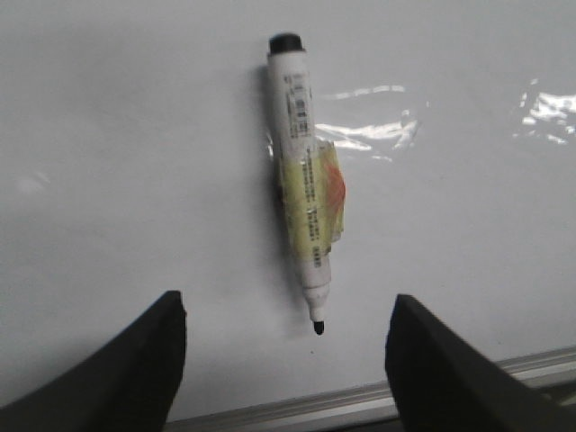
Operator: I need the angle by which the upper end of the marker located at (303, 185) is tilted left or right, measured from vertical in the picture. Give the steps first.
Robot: Ends: upper (284, 33); lower (321, 334)
Result: left by 7 degrees
